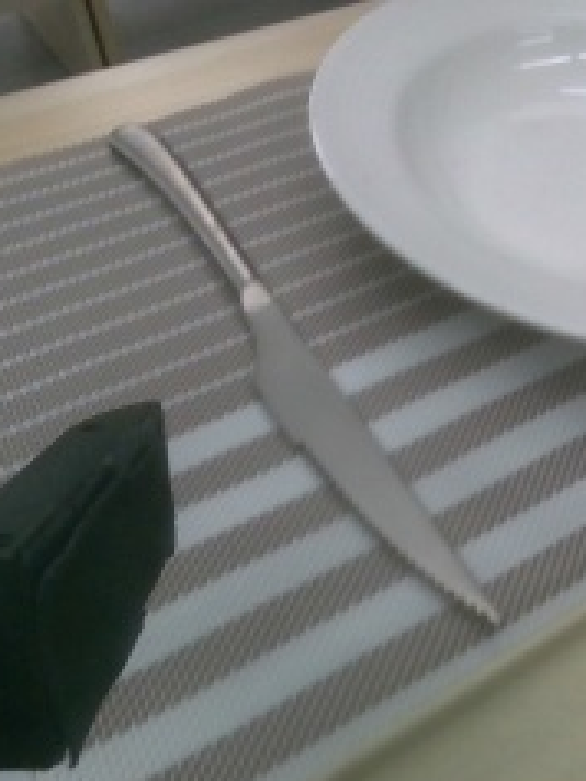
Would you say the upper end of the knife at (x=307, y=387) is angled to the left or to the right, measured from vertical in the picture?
Left
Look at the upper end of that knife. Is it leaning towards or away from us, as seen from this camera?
Away
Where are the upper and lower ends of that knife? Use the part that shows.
(x=134, y=119) and (x=473, y=642)
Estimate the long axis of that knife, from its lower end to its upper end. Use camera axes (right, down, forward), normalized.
[-0.45, -0.72, 0.52]
